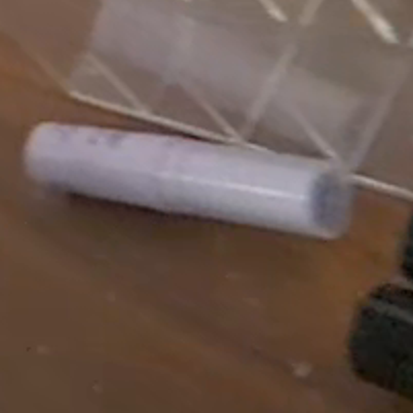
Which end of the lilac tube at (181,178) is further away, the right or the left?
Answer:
Left.
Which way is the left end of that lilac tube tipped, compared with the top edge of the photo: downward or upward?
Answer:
Up.
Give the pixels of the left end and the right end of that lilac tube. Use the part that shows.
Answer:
(23,152) and (353,206)
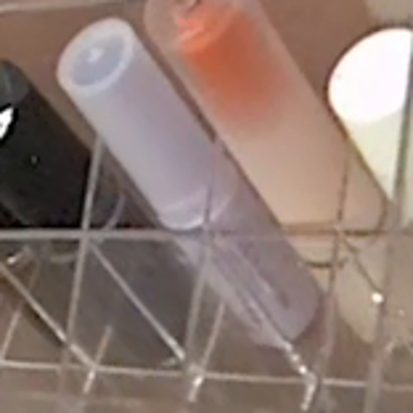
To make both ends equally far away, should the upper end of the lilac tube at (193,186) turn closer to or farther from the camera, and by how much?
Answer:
Turn it farther from the camera by 26 degrees.
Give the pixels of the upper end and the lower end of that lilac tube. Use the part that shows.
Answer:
(75,35) and (312,337)
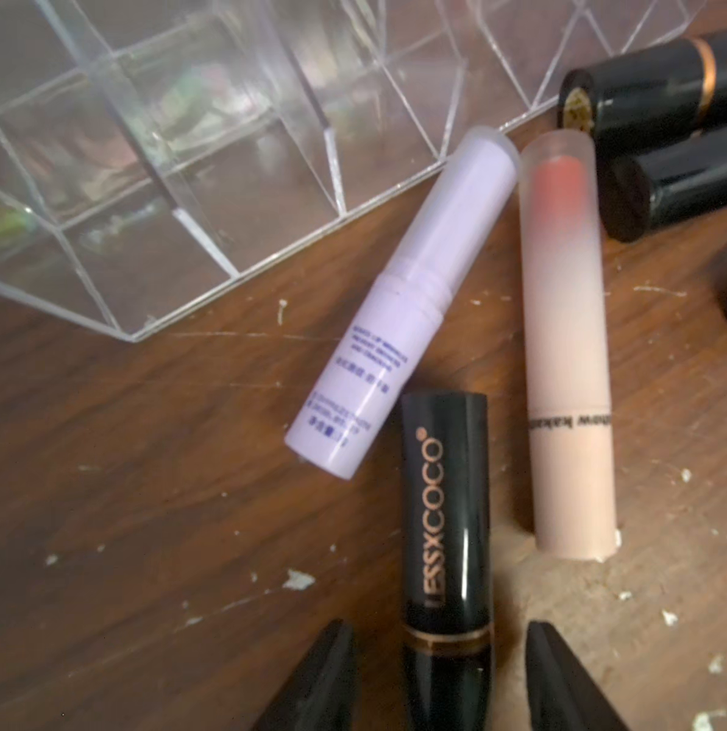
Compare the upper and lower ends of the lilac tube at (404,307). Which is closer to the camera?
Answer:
Lower.
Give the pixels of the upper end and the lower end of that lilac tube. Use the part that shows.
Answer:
(502,133) and (316,464)
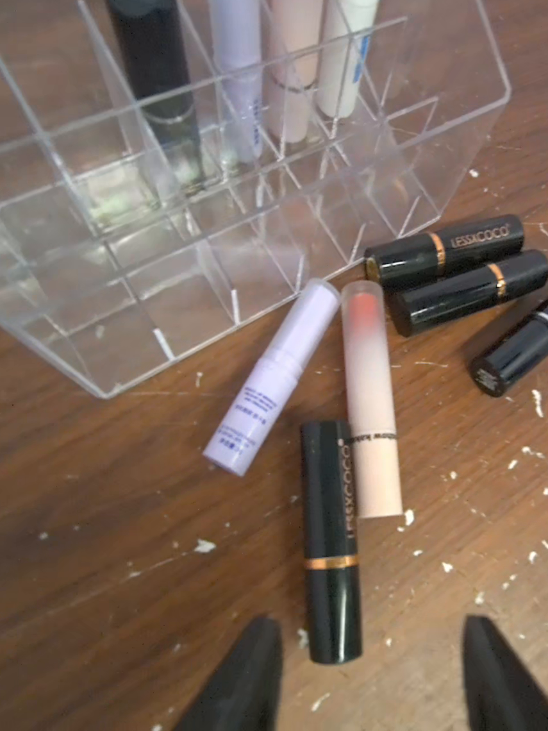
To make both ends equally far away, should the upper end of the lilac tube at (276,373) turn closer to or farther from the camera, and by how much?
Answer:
Turn it closer to the camera by 19 degrees.
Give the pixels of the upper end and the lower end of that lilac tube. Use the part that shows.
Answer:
(327,282) and (222,468)
